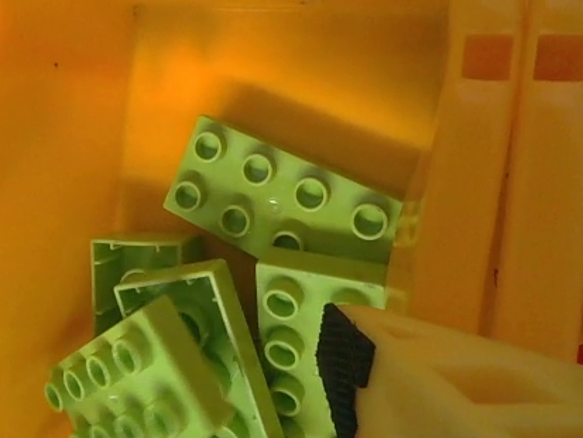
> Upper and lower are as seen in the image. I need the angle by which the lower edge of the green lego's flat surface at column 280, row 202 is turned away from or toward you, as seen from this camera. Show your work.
Normal (right, down, forward): x=-0.22, y=0.07, z=-0.97
Result: Away from me by 2 degrees
